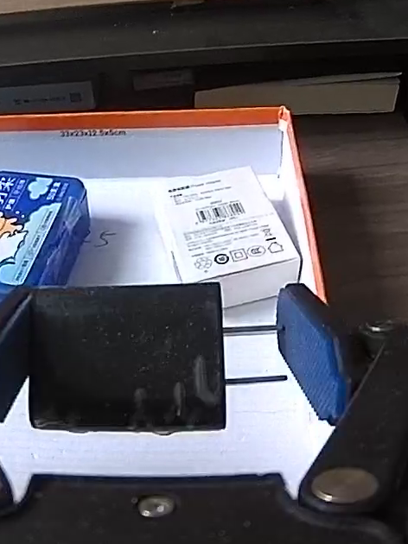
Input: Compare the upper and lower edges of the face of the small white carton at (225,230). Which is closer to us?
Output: Lower.
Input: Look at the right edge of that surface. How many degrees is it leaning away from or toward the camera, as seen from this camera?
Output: Toward by 1 degree.
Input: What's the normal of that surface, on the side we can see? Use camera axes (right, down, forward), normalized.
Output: [-0.03, -0.66, -0.75]
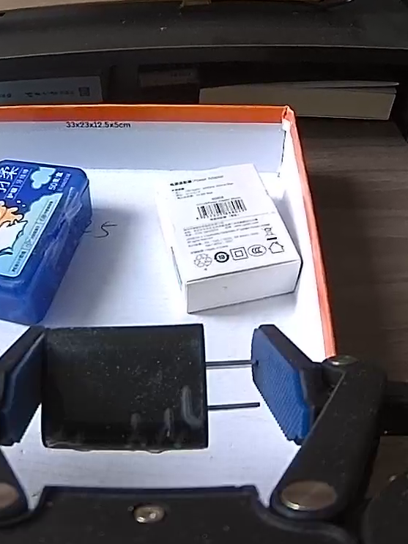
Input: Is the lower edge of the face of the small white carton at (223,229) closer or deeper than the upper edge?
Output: Closer.
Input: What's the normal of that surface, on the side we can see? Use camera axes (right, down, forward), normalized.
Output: [0.01, -0.63, -0.78]
